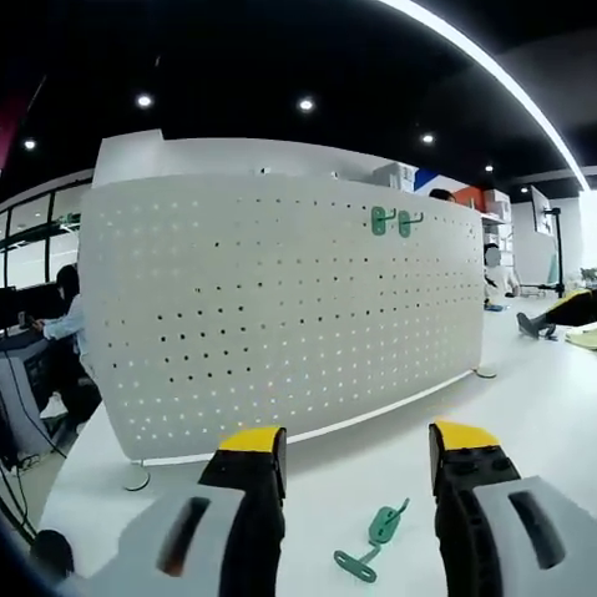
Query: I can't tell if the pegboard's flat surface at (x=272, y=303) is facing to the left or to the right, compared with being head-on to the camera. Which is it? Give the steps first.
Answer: Normal (right, down, forward): (0.32, 0.08, -0.94)
Result: To the right.
